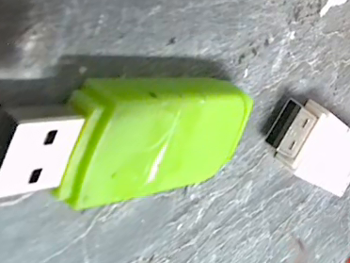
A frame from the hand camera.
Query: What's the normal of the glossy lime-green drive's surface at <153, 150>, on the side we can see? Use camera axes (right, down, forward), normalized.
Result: x=0.67, y=0.48, z=-0.57
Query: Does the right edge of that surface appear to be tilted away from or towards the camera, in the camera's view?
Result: Away.
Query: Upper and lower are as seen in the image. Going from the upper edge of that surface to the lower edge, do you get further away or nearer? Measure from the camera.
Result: Further away.
